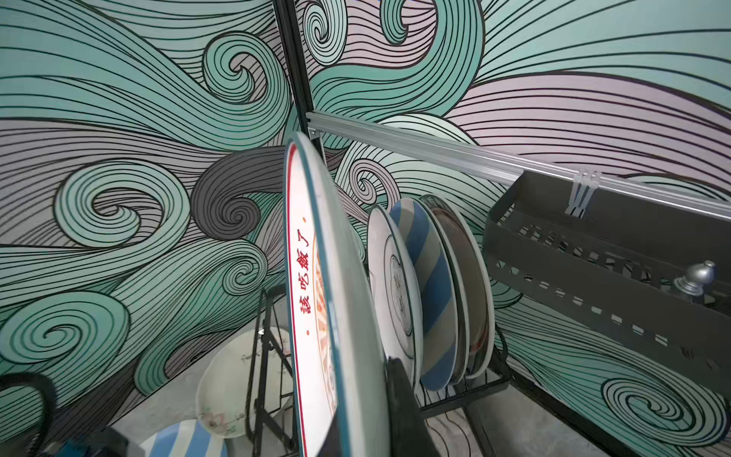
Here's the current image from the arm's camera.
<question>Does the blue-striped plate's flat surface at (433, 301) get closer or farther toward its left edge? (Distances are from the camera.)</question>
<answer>Farther</answer>
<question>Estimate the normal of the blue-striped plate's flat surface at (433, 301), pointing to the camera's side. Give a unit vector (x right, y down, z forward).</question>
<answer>[-0.95, 0.02, -0.31]</answer>
